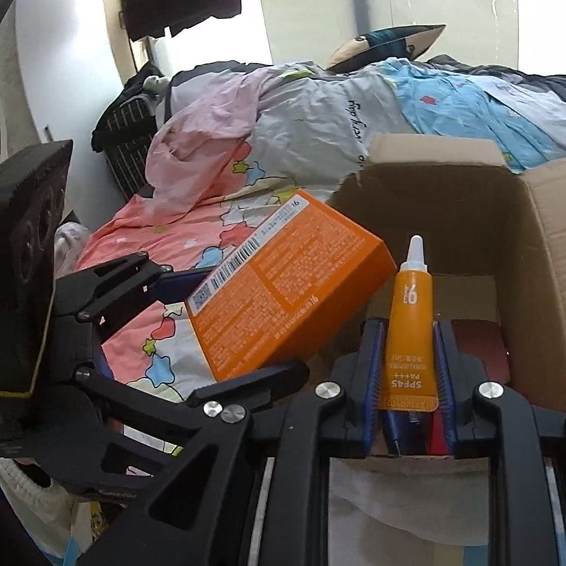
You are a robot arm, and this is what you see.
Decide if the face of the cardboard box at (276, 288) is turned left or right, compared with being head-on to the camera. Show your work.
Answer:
Normal (right, down, forward): [-0.52, -0.50, -0.69]
Result: Left
